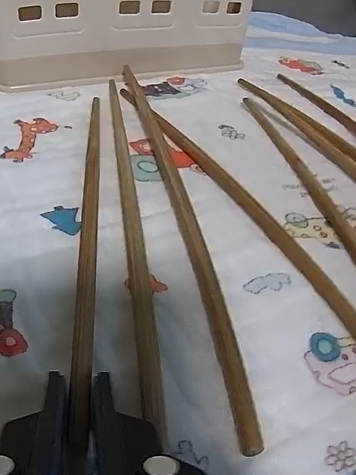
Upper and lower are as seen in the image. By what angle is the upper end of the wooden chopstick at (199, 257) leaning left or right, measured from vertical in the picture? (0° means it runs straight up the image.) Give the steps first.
Ends: upper (124, 65); lower (254, 455)
Result: 18° left

